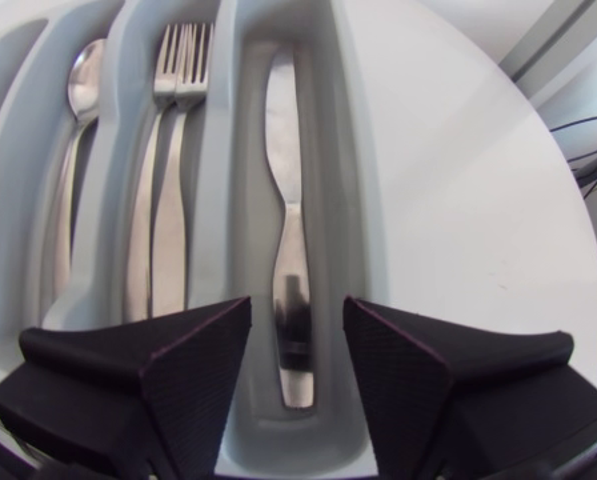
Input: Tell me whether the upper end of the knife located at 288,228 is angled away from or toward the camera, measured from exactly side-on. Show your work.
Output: Ends: upper 280,47; lower 299,408
Axis, lower to upper (right, down, forward): x=-0.06, y=-0.98, z=0.18
Result: Away from the camera
